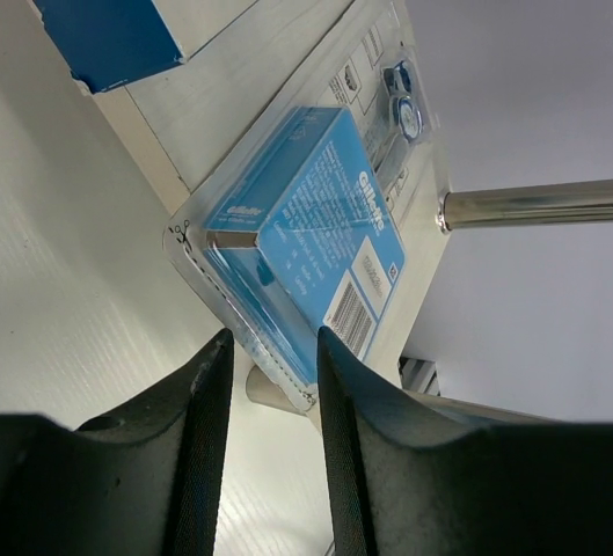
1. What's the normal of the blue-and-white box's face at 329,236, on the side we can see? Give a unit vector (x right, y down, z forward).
(0.82, 0.04, -0.58)
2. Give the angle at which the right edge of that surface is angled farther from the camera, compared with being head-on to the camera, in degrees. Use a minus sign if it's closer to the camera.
58
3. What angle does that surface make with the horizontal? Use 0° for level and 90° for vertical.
1 deg
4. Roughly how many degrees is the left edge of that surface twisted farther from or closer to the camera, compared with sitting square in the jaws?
51 deg closer to the camera
